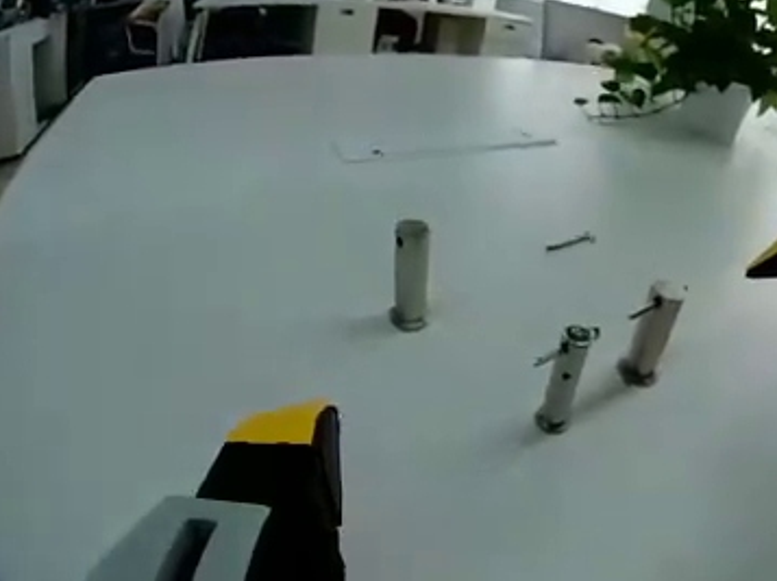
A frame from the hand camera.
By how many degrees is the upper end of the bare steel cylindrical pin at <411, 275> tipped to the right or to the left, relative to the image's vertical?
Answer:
1 degree to the right
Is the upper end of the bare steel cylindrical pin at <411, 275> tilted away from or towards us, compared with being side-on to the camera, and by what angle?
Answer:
36 degrees towards us
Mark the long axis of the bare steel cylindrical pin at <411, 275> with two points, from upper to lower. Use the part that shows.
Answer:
<413, 220> and <410, 330>
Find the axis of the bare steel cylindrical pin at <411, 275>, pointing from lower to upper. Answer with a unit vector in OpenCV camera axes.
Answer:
[0.00, -0.79, -0.61]
